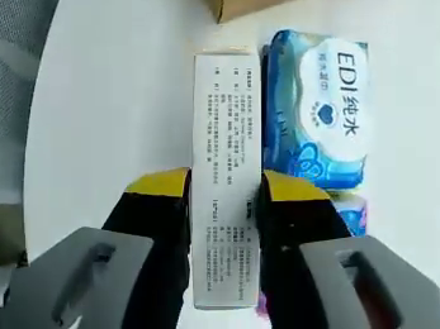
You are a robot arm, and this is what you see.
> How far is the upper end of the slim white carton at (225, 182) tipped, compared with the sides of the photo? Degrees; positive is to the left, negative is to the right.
-1
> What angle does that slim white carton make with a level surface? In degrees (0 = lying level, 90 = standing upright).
0°
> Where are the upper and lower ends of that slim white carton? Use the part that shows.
(227, 49) and (223, 310)
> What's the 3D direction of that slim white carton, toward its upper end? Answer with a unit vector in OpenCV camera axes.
[0.02, -1.00, -0.07]
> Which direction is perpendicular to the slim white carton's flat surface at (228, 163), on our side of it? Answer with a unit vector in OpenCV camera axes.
[0.02, 0.06, -1.00]
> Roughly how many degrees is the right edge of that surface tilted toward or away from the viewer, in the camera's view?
away by 3°
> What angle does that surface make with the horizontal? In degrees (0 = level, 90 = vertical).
3°
